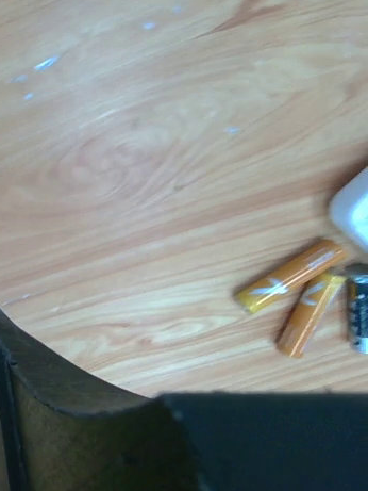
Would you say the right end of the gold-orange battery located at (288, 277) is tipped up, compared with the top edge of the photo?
Yes
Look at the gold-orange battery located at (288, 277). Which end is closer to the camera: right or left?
The left end
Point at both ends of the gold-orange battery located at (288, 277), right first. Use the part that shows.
(340, 247) and (240, 304)
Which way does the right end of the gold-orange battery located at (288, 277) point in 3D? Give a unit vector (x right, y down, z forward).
(0.80, -0.59, 0.12)
